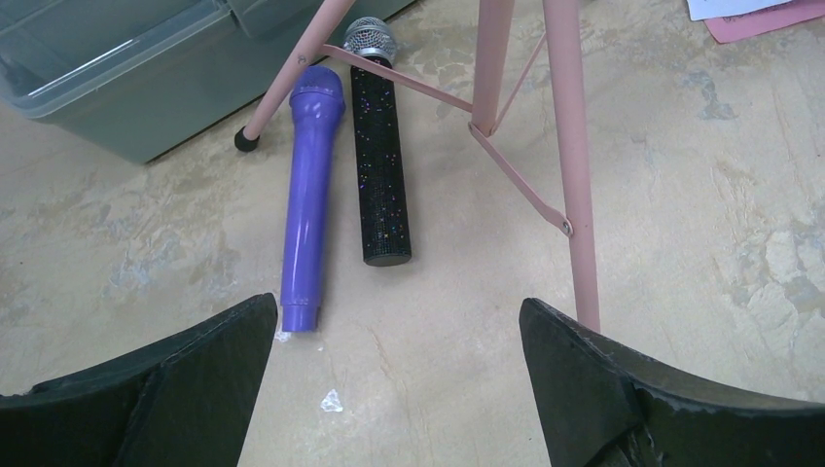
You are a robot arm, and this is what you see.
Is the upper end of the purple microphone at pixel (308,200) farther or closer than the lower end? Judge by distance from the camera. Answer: Farther
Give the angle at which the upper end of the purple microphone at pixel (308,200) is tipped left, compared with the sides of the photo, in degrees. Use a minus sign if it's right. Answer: -5
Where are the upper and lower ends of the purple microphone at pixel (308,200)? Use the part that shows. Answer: (321,66) and (296,331)
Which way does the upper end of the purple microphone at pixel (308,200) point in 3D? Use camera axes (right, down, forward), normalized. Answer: [0.03, -0.97, 0.25]
